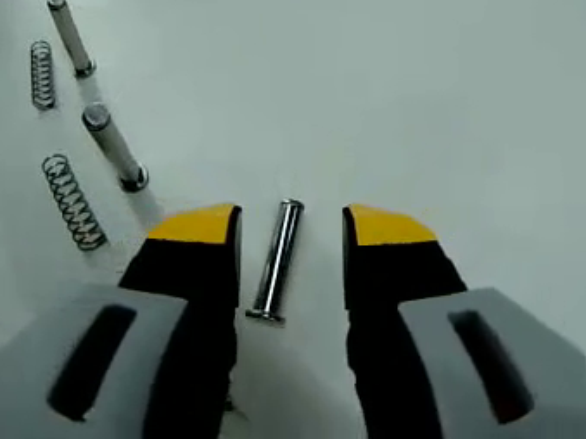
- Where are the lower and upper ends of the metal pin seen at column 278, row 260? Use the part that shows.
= column 262, row 320 and column 293, row 199
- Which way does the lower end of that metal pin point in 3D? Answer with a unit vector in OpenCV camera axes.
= (-0.20, 0.91, -0.35)
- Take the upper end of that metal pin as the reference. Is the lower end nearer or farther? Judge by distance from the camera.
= nearer
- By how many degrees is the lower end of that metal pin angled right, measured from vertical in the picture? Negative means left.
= -14
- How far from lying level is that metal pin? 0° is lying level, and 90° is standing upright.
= 2°
